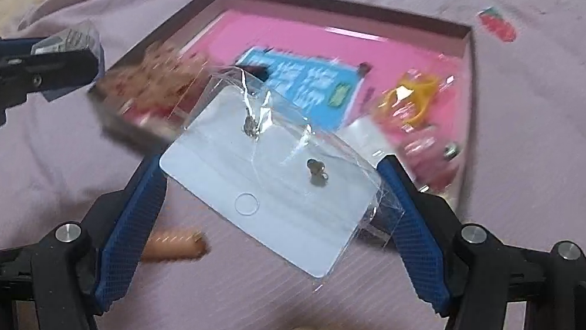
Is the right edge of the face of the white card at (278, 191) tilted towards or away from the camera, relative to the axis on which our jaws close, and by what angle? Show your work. Normal (right, down, forward): x=0.09, y=-0.29, z=-0.95
Line between the fingertips: x=1.00, y=-0.01, z=0.06
Result: 2° away from the camera
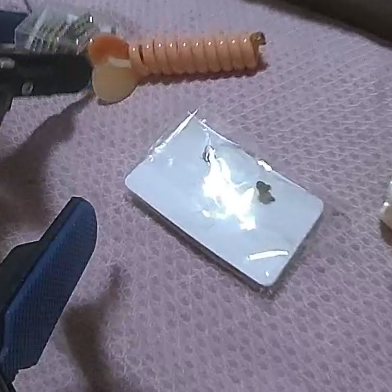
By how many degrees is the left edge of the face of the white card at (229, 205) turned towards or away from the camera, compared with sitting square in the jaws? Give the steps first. Normal (right, down, forward): x=-0.01, y=-0.41, z=-0.91
Line between the fingertips: x=0.99, y=0.02, z=-0.14
Result: 6° towards the camera
